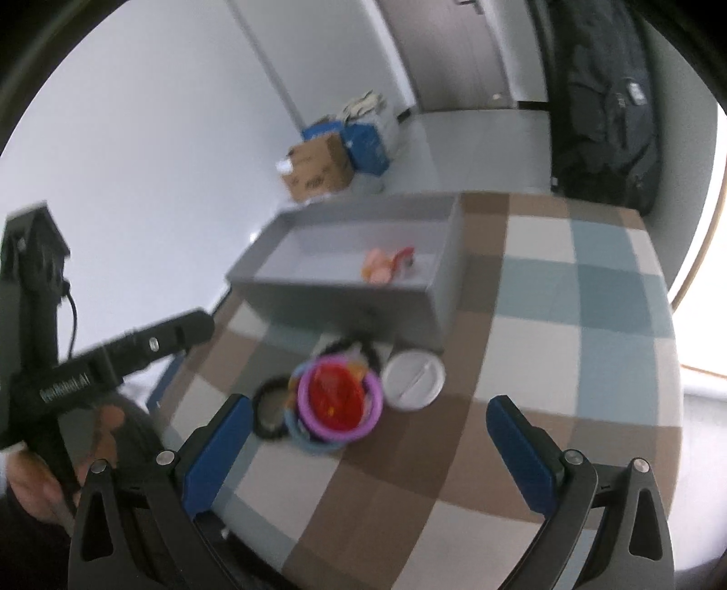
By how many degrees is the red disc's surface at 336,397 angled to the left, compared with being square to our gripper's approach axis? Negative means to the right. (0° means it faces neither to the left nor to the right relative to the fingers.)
33
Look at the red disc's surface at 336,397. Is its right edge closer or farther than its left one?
closer
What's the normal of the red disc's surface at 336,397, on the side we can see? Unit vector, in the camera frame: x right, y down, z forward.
[-0.53, -0.18, -0.83]
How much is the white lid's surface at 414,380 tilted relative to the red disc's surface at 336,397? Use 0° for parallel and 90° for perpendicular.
30 degrees
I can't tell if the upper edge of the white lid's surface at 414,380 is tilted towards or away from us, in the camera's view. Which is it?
away
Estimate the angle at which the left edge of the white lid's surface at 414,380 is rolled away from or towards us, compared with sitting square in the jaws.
away by 21 degrees
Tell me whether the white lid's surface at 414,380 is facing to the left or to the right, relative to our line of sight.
left
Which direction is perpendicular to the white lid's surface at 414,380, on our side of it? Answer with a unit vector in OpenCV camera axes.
[-0.37, -0.64, -0.67]
